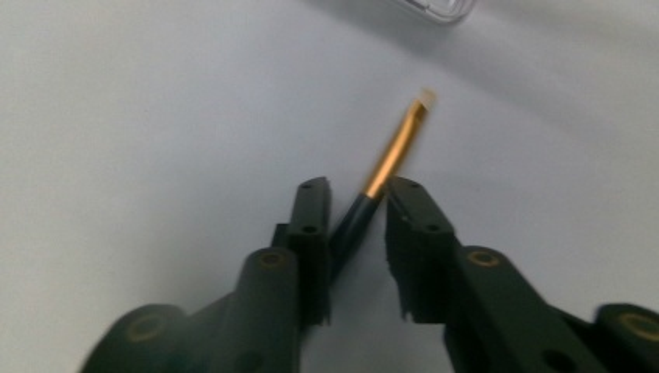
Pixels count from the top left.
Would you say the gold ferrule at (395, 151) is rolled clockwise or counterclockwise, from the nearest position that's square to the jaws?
Clockwise.
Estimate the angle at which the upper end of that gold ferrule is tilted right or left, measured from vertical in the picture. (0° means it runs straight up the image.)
30 degrees right.
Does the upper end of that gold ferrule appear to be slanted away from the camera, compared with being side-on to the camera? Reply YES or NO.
YES
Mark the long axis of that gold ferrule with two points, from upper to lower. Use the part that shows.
(423, 103) and (369, 197)
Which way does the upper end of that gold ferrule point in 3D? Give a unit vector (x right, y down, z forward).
x=0.51, y=-0.85, z=0.11
